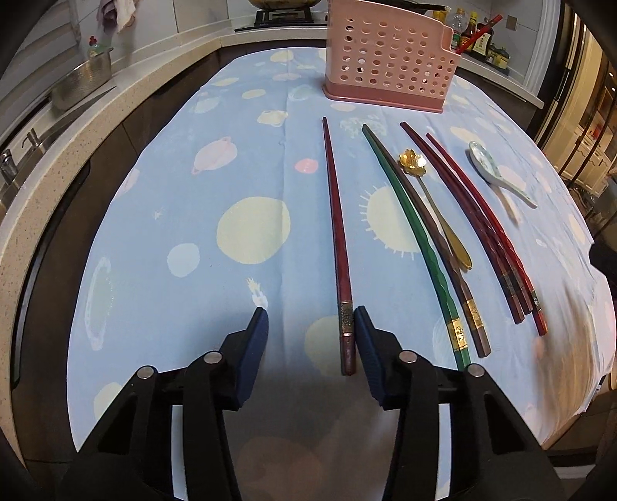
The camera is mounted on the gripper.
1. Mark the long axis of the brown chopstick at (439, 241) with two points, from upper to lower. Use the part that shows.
(372, 134) and (485, 356)
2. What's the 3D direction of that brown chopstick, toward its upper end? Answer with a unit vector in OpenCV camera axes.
x=-0.22, y=-0.85, z=0.48
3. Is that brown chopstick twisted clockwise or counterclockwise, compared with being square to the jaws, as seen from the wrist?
counterclockwise
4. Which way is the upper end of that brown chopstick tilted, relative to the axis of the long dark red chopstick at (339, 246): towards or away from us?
towards us
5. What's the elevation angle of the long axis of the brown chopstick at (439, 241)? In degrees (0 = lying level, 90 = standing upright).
0 deg
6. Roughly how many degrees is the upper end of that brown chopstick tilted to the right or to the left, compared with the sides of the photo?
27 deg to the left
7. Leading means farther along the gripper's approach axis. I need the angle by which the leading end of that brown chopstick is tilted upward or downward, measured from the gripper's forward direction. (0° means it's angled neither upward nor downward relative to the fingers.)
45 deg upward
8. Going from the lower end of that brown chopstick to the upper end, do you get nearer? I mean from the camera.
no
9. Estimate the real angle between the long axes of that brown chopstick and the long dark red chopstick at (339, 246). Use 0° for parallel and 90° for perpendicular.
12 deg
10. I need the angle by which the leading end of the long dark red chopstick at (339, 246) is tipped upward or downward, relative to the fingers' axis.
44 deg upward
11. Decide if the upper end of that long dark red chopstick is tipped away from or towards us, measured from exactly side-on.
away from us
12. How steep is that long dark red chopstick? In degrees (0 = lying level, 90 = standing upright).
1 deg
